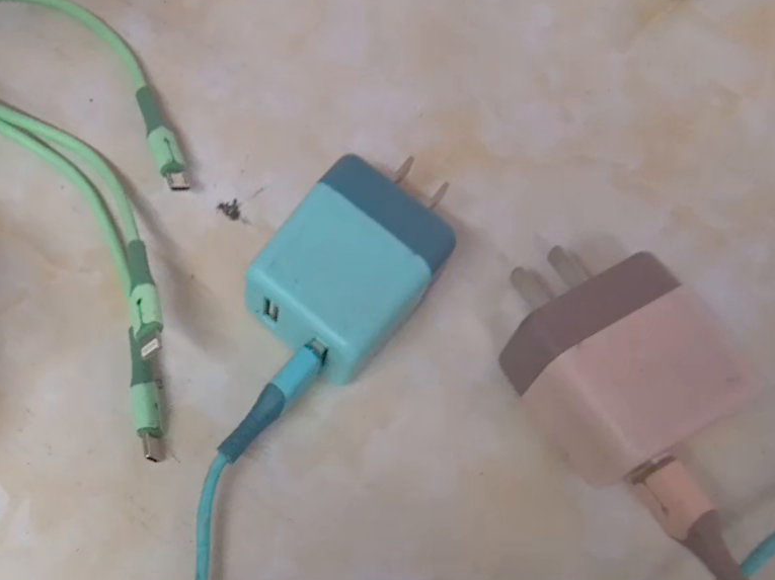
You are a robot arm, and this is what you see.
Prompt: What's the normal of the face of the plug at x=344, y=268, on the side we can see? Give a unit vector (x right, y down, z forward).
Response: [0.16, -0.44, -0.88]

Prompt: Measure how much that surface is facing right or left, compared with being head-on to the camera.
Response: 7 degrees right

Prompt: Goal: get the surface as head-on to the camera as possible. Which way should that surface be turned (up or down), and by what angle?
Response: turn it 28 degrees down

